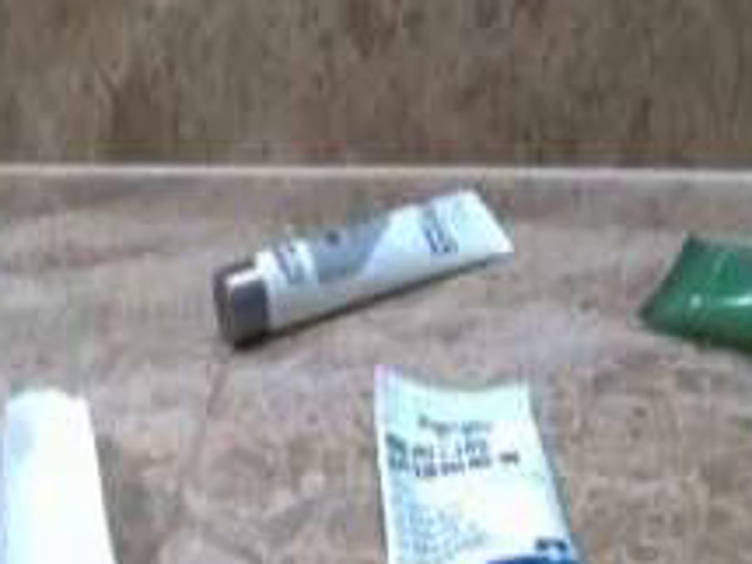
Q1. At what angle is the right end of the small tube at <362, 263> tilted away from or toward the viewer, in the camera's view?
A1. 25° away

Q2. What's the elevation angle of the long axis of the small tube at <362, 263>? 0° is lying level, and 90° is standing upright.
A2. 48°

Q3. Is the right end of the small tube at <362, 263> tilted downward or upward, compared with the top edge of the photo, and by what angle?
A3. 17° up

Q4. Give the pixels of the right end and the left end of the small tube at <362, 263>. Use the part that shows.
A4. <507, 219> and <215, 307>

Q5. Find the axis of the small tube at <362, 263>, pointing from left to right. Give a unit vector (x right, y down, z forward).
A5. [0.88, -0.21, 0.42]

